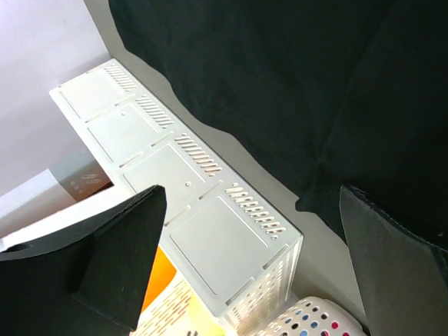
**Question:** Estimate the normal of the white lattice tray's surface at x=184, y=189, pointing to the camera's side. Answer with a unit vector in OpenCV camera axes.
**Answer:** (-0.11, -0.55, -0.83)

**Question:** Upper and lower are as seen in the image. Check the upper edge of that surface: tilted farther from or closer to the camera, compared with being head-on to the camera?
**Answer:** Farther.

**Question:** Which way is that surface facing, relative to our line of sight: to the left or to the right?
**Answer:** Left.

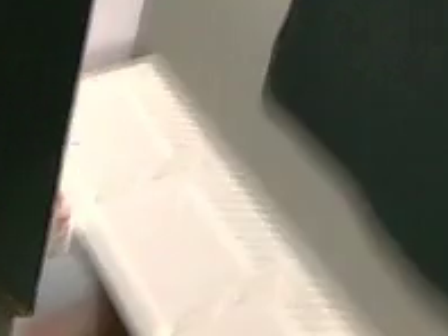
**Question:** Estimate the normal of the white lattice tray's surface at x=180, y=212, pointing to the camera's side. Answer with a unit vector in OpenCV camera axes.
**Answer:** (0.18, -0.69, -0.70)

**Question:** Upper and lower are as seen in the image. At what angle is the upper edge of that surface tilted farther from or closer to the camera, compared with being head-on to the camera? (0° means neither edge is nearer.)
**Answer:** 42 deg farther.

